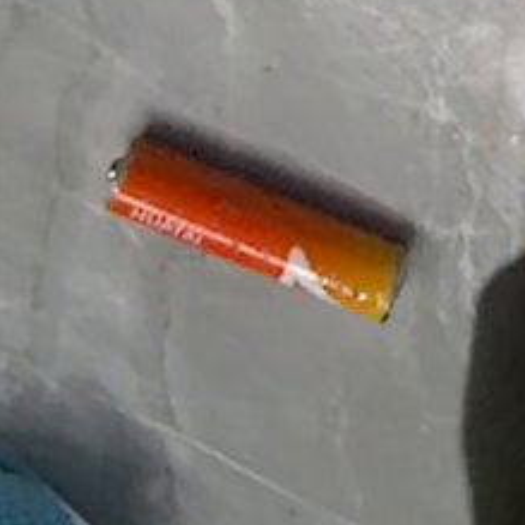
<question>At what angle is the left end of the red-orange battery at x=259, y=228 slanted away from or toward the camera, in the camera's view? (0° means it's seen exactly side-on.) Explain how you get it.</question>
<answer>Ends: left x=117, y=168; right x=399, y=288
Axis, right to left (right, down, forward): (-0.92, -0.38, -0.02)
Result: 1° toward the camera</answer>
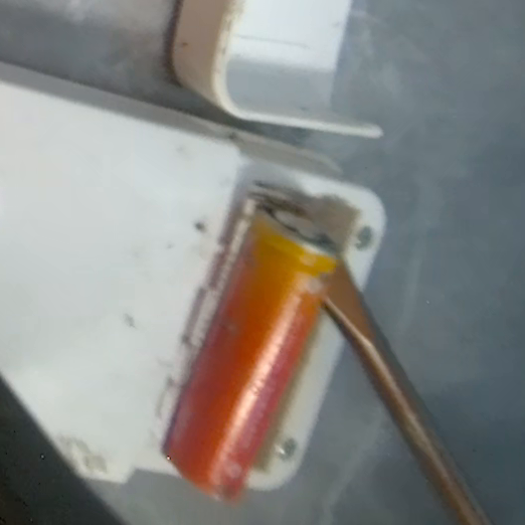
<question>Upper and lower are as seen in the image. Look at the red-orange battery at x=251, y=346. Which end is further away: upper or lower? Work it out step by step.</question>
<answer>Ends: upper x=297, y=210; lower x=202, y=490
Axis, lower to upper (right, down, forward): (0.38, -0.90, -0.20)
Result: The lower end</answer>
